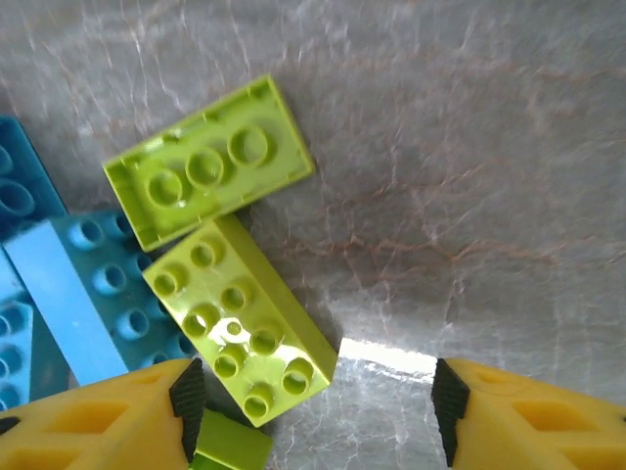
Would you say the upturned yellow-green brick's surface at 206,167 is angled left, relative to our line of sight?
Yes
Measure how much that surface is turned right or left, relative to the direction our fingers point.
Left by 10°
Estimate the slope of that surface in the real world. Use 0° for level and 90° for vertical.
0°
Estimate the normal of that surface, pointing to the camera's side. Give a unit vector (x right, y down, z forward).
[-0.18, 0.16, -0.97]
